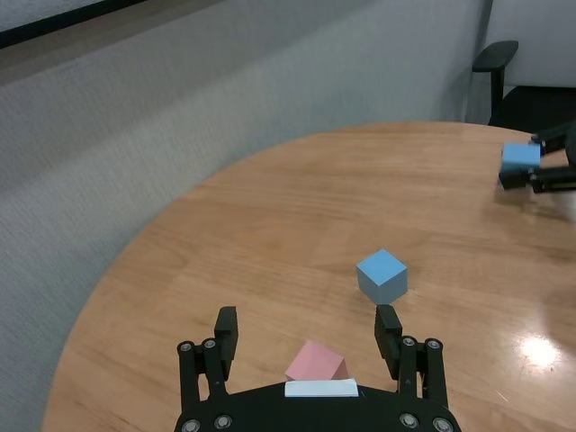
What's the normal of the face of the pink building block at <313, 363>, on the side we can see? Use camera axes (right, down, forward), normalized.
[-0.24, -0.76, -0.61]
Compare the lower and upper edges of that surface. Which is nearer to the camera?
lower
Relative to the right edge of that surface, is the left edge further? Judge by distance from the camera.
yep
